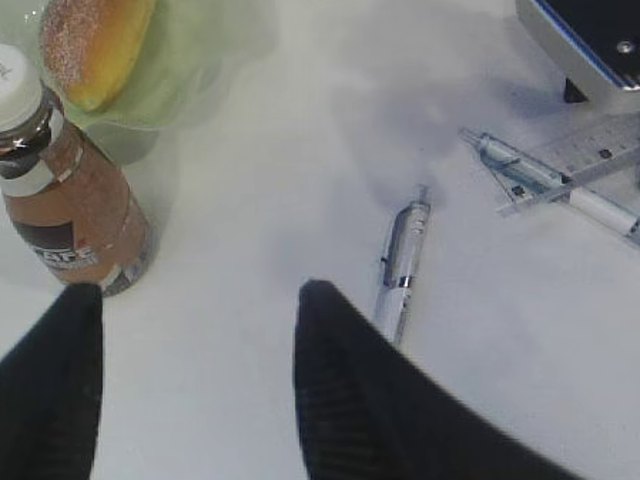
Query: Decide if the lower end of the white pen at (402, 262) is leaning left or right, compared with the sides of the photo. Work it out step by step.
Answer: Ends: lower (383, 340); upper (421, 185)
Result: Left
